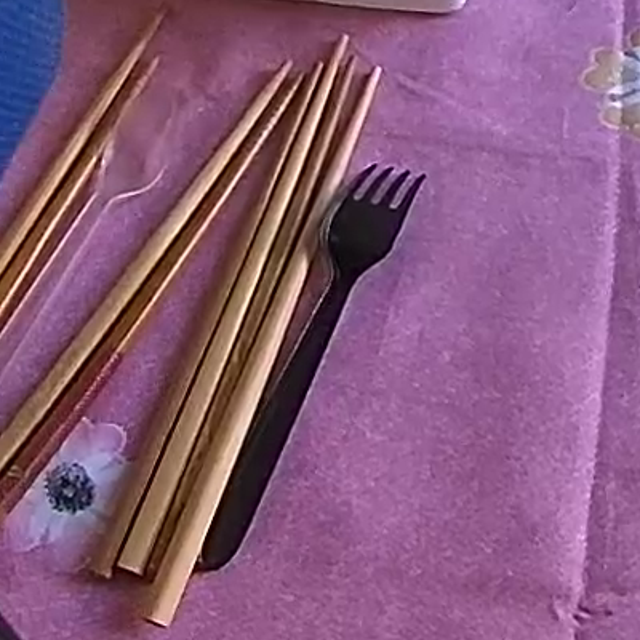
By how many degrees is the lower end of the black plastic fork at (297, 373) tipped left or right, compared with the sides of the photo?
Left by 24°.

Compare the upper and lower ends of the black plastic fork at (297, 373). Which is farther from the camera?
The upper end.

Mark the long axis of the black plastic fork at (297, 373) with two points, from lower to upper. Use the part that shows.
(202, 576) and (389, 162)

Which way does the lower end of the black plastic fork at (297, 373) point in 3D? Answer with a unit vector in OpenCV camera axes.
(-0.36, 0.85, -0.38)

